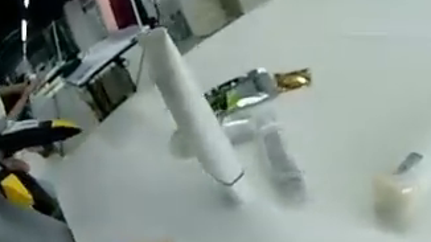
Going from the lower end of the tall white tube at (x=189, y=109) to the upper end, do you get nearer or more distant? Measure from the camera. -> nearer
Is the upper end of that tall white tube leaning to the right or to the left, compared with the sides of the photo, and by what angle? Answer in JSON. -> {"direction": "left", "degrees": 30}
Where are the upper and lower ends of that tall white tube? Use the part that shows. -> (x=149, y=32) and (x=235, y=183)
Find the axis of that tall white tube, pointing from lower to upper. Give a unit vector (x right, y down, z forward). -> x=-0.44, y=-0.78, z=-0.45
